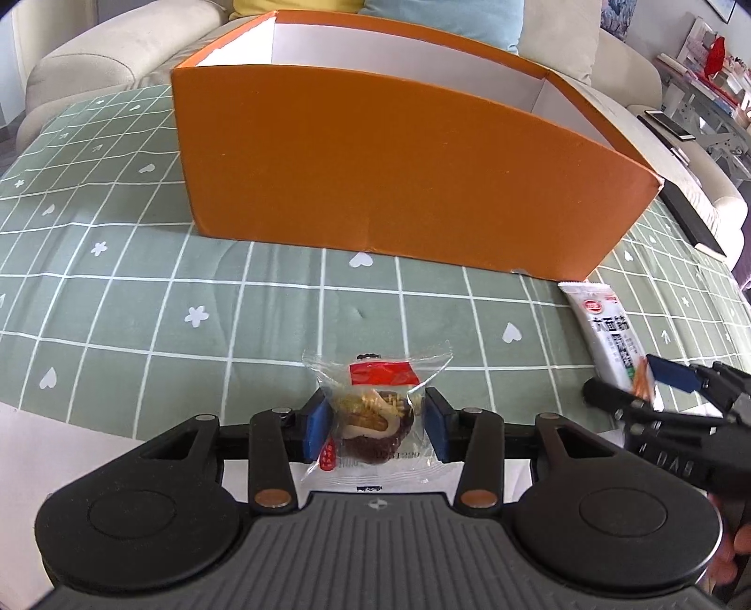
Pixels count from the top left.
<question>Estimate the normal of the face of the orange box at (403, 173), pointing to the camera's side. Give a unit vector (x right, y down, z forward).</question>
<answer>[0.00, 0.82, -0.57]</answer>
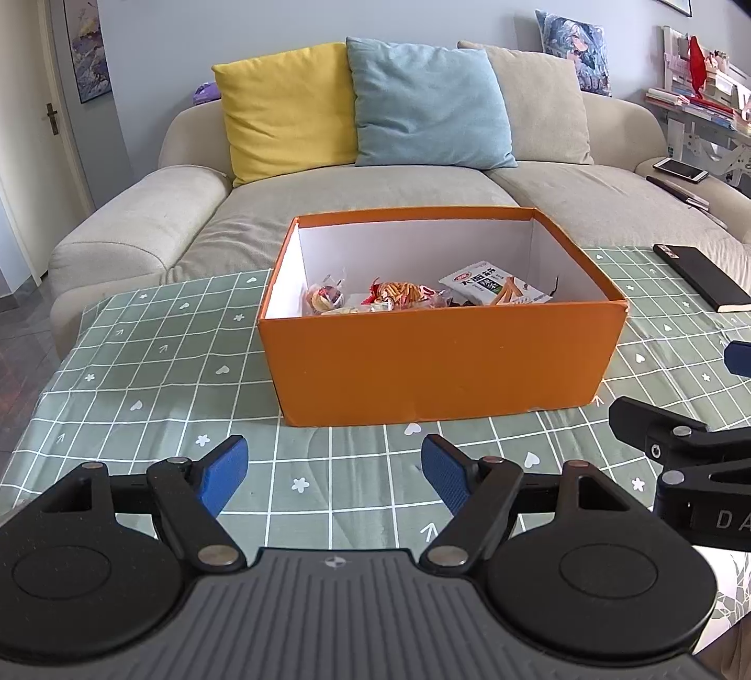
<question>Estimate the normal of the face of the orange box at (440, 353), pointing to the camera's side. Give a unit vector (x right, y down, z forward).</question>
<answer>[0.03, 0.62, -0.79]</answer>
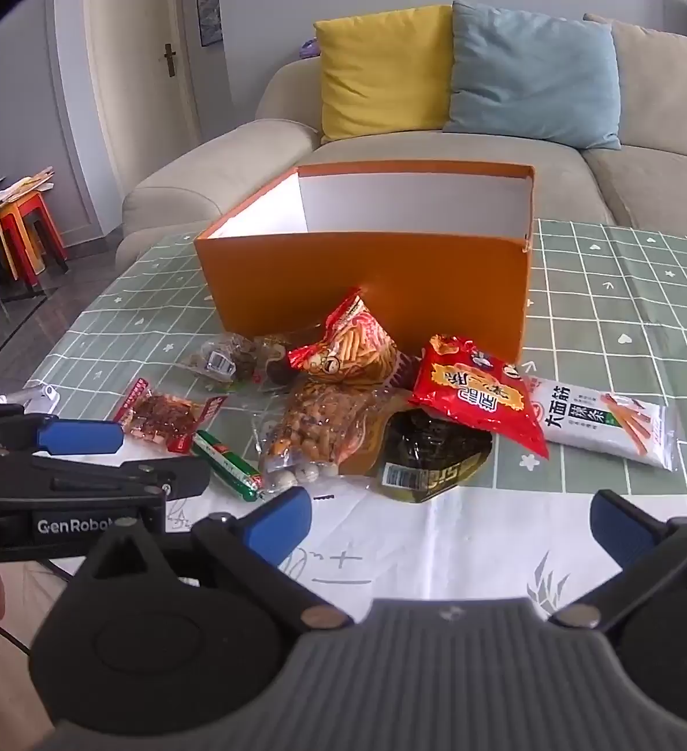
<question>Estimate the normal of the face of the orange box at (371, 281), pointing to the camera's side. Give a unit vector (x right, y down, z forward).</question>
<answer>[-0.33, 0.68, -0.66]</answer>
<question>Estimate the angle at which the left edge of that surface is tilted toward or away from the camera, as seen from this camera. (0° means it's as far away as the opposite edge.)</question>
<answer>21 degrees away.</answer>
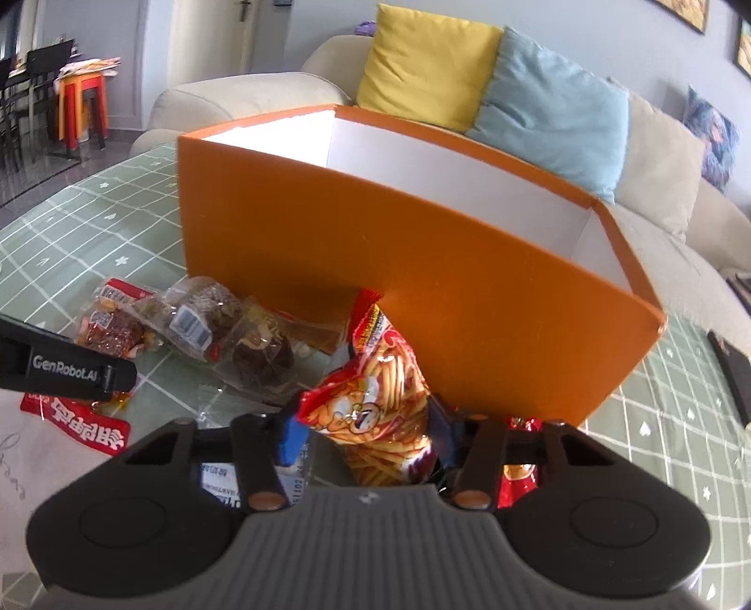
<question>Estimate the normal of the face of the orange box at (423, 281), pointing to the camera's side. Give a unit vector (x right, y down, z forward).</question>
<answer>[-0.38, 0.53, -0.76]</answer>
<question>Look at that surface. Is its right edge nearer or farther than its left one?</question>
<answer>Nearer.</answer>
